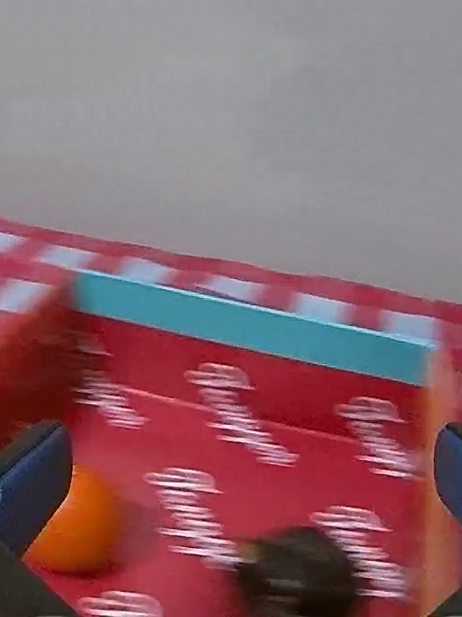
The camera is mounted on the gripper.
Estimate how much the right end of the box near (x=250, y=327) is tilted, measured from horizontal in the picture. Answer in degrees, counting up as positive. -13
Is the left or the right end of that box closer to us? the right end
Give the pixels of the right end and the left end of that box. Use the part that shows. (x=428, y=367) and (x=74, y=285)
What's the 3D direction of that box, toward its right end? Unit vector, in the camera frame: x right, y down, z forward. x=0.96, y=0.22, z=-0.17
